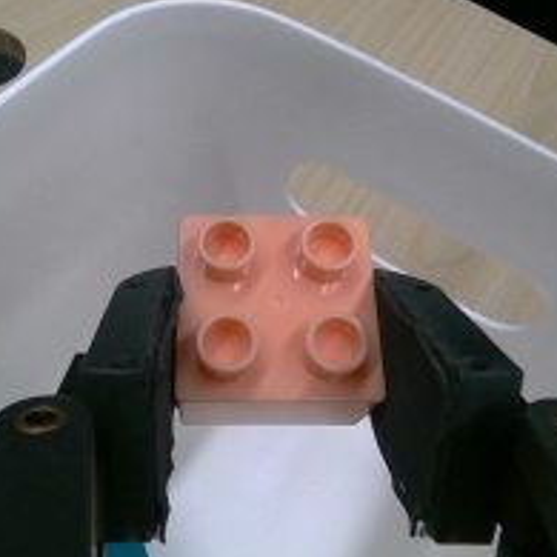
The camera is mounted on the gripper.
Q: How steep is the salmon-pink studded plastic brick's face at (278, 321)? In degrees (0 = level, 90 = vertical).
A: 9°
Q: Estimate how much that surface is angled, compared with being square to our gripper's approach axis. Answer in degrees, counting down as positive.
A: -41
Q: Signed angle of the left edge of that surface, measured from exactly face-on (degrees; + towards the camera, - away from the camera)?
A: 6
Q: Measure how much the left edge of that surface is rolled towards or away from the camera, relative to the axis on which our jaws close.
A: towards the camera by 1°
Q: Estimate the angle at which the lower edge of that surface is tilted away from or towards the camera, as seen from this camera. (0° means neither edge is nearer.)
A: towards the camera by 21°
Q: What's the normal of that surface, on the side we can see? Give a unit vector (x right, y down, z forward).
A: (0.10, -0.41, -0.90)
